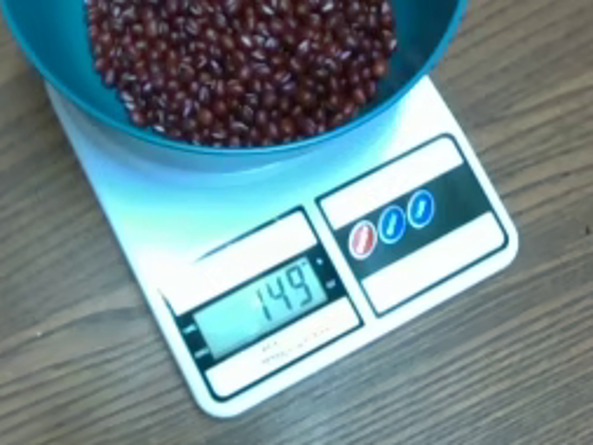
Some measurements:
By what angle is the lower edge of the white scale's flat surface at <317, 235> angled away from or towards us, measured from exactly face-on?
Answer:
towards us by 7°
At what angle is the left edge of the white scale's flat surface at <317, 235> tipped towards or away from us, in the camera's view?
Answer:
towards us by 10°
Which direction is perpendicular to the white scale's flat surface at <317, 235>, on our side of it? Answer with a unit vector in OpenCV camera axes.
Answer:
(0.14, -0.13, -0.98)
